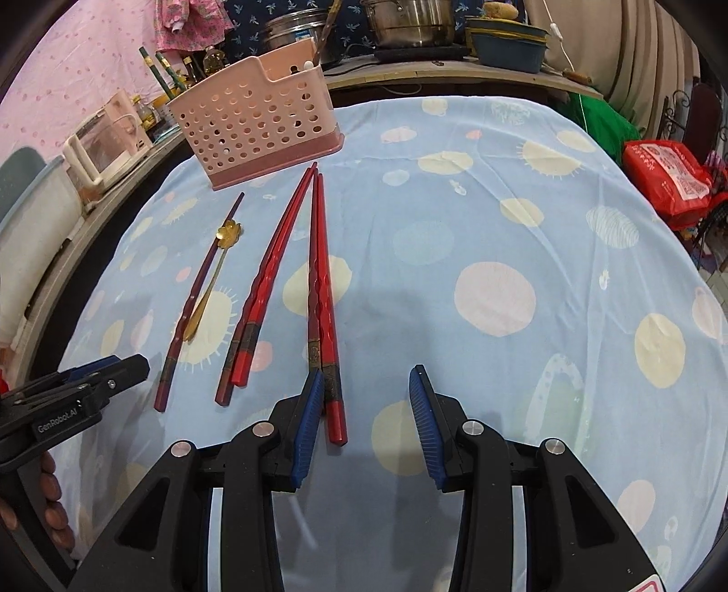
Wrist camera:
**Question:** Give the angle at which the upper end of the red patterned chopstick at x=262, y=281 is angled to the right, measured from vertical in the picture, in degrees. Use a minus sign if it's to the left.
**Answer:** 21

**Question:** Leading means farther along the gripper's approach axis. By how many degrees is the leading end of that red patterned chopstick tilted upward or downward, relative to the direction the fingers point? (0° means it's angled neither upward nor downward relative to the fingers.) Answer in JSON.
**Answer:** {"direction": "up", "degrees": 42}

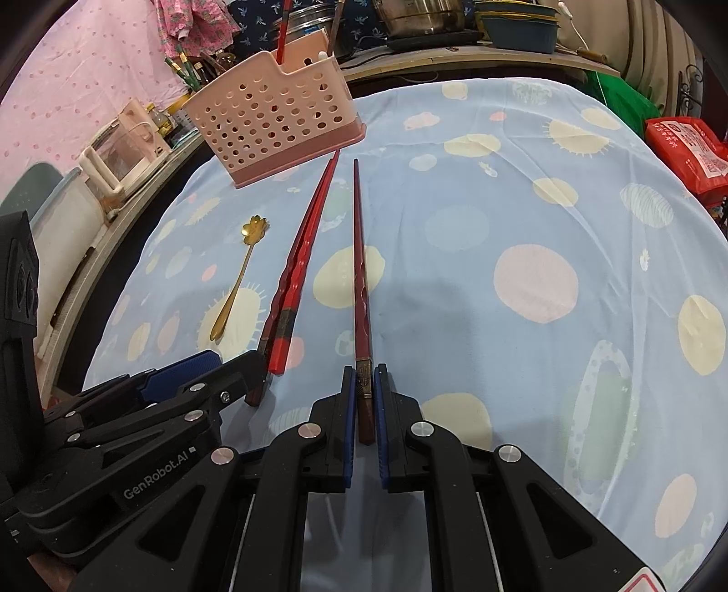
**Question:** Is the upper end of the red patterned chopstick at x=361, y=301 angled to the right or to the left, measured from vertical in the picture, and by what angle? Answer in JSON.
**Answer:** {"direction": "left", "degrees": 2}

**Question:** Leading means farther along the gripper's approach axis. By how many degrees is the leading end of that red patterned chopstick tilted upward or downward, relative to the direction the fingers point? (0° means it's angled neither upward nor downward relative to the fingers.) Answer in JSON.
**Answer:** {"direction": "up", "degrees": 40}

